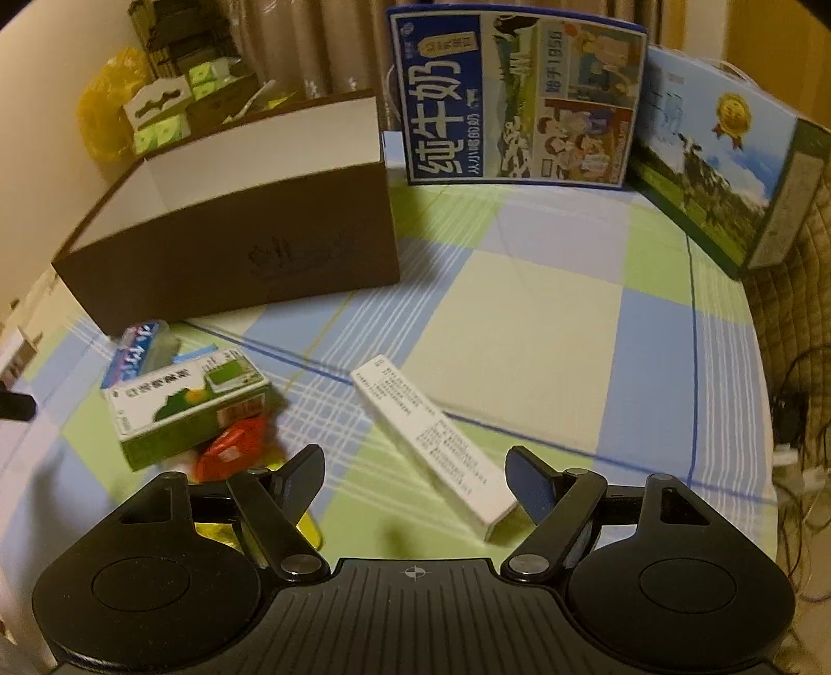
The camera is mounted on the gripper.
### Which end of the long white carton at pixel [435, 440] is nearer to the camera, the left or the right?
Right

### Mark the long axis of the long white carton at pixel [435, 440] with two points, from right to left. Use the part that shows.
[512, 516] and [360, 363]

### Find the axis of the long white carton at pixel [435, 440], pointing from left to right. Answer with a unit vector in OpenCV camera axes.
[0.64, 0.54, -0.55]

